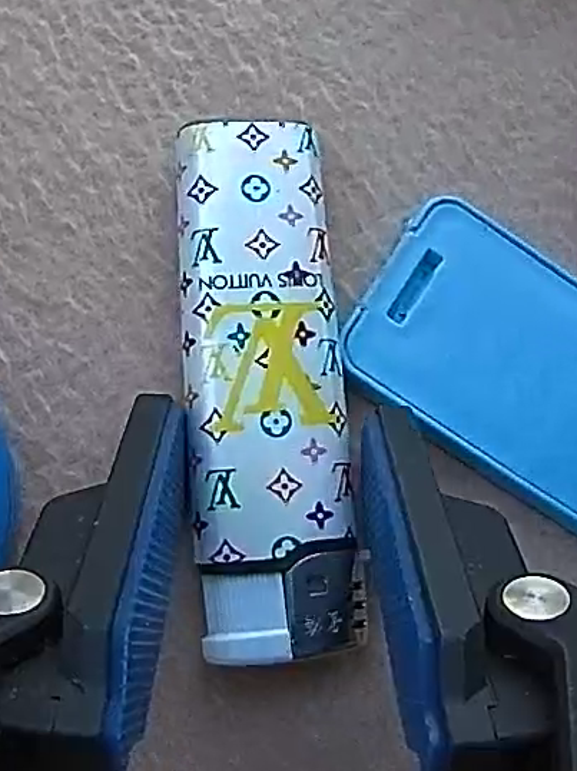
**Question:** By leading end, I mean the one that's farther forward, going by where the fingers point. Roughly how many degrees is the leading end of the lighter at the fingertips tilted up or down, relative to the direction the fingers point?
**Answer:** 51 deg up.

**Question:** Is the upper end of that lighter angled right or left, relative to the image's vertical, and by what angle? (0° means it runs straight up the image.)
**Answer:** 4 deg left.

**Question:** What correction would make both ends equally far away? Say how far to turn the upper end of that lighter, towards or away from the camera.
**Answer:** Turn it 11 deg towards the camera.

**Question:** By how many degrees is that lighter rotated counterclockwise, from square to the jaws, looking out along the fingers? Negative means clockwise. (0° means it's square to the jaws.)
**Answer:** 5

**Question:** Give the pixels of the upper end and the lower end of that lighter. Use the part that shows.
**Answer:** (245, 117) and (280, 665)

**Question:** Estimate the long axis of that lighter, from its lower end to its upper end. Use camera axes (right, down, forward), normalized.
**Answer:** (-0.07, -0.98, 0.18)

